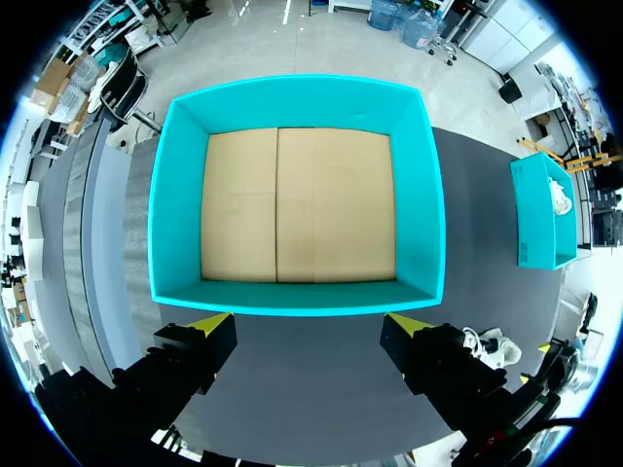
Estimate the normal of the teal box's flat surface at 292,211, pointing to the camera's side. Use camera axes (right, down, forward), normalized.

x=0.03, y=-0.03, z=-1.00

